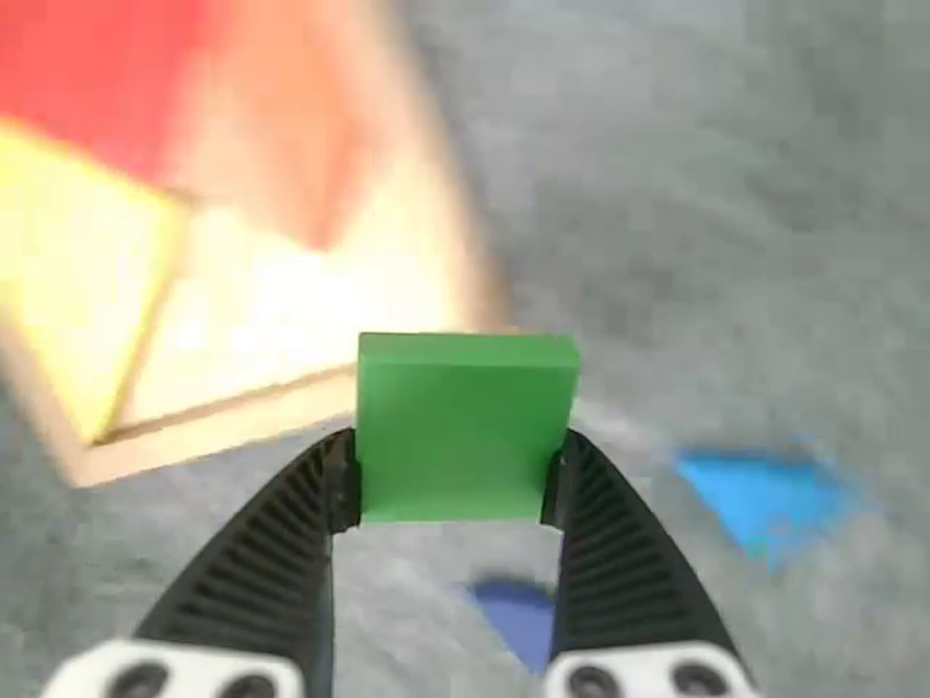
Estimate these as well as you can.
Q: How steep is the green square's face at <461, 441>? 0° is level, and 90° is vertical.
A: 14°
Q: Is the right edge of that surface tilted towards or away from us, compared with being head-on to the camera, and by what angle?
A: 4° away
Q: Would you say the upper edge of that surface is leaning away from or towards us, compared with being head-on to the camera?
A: towards
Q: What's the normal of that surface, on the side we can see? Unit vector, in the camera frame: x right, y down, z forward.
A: x=0.06, y=0.50, z=-0.86
